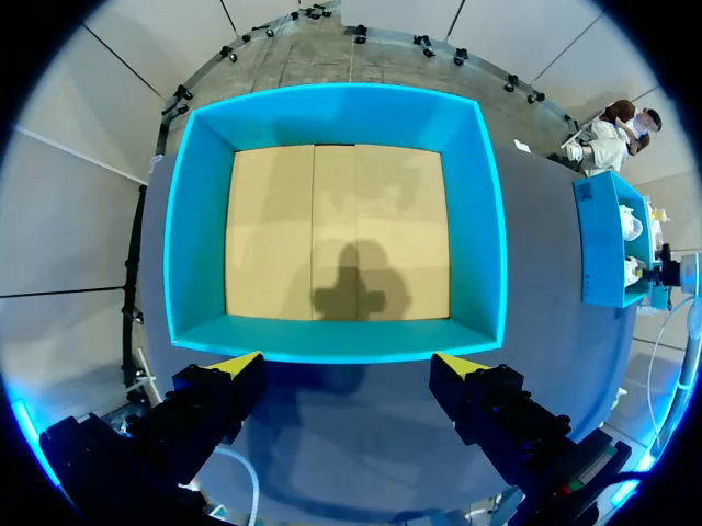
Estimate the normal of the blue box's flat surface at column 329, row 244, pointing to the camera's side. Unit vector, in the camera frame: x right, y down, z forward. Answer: [0.02, -0.01, -1.00]
